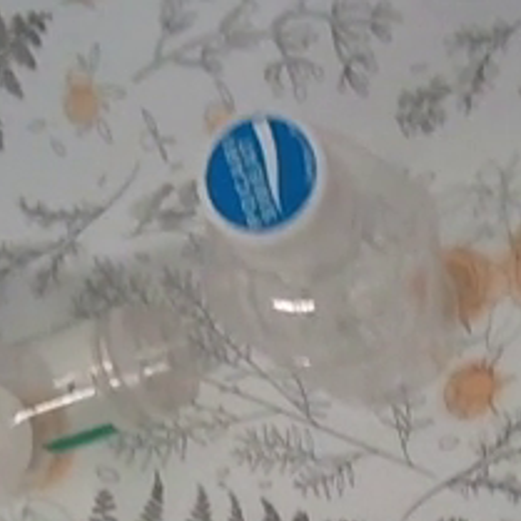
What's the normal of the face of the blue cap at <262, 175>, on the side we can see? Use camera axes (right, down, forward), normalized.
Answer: x=-0.26, y=-0.25, z=-0.93
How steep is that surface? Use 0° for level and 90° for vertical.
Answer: 1 degree
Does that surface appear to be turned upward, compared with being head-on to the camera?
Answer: Yes
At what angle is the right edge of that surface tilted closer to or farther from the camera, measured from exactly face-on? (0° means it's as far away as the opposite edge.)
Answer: 16 degrees closer to the camera
